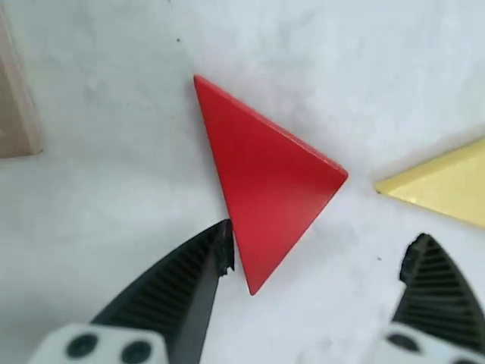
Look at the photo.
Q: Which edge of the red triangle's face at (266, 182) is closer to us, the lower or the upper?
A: upper
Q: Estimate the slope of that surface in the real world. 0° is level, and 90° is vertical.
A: 5 degrees
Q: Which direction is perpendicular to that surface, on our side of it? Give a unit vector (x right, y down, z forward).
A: [0.02, 0.33, -0.95]
